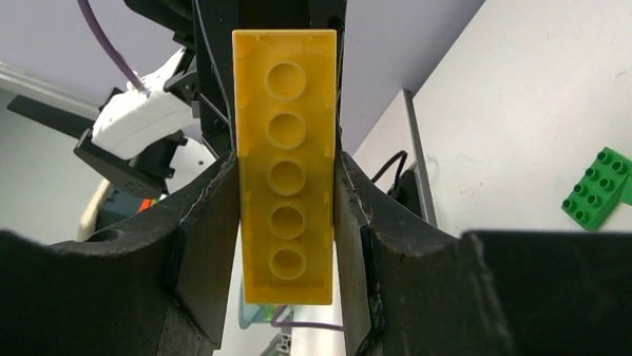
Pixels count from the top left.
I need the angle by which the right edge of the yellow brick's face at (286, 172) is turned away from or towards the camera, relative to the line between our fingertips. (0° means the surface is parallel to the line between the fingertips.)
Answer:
2° towards the camera.
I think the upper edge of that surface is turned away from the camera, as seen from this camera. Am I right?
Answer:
No.
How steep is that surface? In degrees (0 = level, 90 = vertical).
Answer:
83°.
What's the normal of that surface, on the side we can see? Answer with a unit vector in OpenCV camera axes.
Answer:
[-0.02, 0.42, -0.91]
